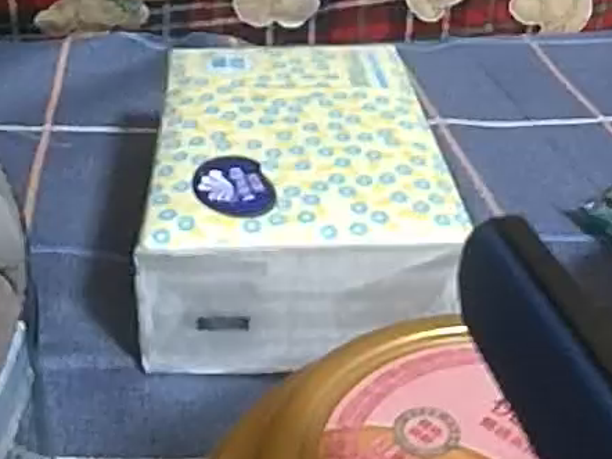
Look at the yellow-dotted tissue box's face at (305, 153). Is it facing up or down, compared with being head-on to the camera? Up
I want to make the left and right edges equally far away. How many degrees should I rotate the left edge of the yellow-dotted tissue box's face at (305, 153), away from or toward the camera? Turn it 6 degrees away from the camera
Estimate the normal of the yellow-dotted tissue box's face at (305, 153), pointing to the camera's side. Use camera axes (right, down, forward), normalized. [0.06, -0.79, -0.61]
